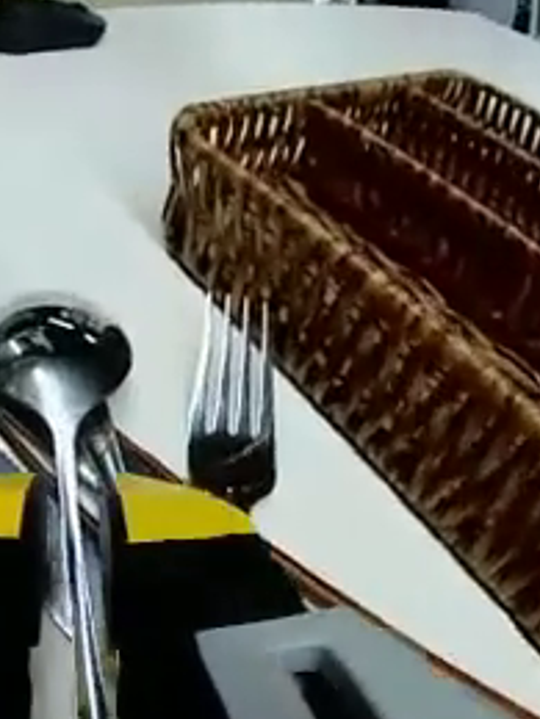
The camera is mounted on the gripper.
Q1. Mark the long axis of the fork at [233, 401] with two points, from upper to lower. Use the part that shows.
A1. [229, 294] and [232, 508]

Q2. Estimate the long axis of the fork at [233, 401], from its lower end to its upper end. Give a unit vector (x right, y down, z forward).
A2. x=-0.08, y=-0.69, z=0.72

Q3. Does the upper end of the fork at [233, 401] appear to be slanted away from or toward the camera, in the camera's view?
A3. away

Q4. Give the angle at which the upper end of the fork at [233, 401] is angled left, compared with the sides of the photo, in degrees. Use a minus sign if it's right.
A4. 1

